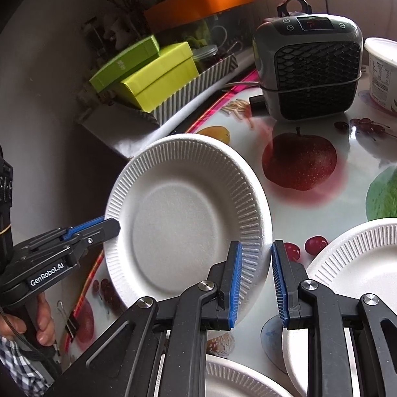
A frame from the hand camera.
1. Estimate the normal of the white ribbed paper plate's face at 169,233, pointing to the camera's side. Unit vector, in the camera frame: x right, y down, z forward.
(-0.48, -0.26, -0.84)
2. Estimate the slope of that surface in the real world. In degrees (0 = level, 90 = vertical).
14°.
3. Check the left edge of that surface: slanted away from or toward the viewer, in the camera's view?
Away.
